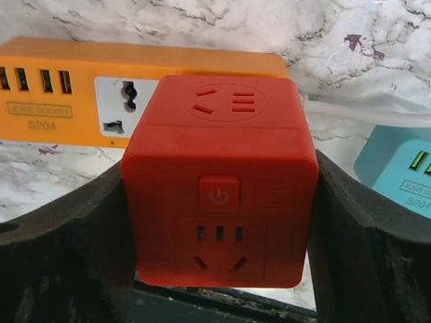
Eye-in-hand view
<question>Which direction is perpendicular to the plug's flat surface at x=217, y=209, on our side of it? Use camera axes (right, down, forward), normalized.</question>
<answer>[-0.07, 0.49, -0.87]</answer>
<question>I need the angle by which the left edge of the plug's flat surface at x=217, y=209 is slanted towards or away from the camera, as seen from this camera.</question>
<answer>Away from the camera by 4 degrees</answer>
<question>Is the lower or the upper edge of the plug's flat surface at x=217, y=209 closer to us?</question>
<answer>The upper edge</answer>
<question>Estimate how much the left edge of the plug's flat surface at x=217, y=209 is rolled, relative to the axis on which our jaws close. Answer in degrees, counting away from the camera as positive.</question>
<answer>0</answer>
